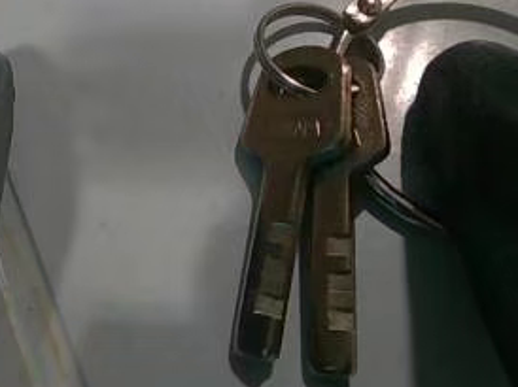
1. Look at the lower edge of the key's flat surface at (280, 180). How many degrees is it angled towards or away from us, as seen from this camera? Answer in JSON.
{"direction": "towards", "degrees": 31}
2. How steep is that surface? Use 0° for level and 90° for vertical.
18 degrees
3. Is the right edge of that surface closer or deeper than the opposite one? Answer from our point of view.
Closer
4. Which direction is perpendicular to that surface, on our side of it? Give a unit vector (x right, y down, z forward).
[-0.20, -0.49, -0.84]
